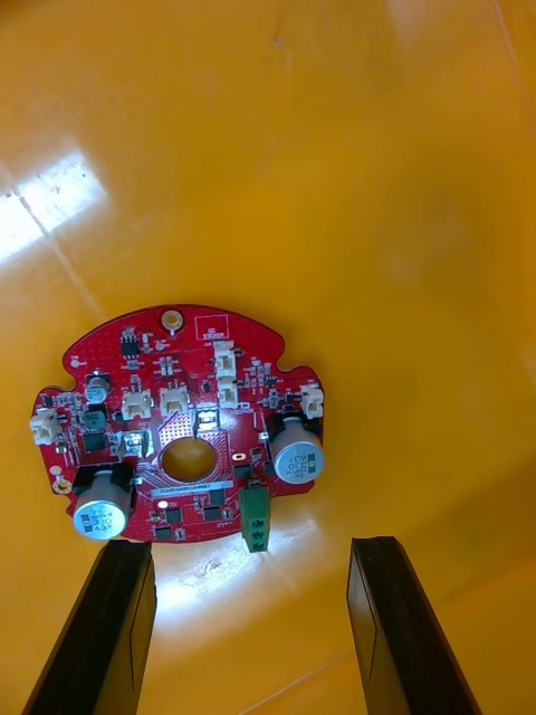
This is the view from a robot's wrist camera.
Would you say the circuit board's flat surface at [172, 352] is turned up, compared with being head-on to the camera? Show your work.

Normal (right, down, forward): x=0.15, y=0.41, z=-0.90
Result: No

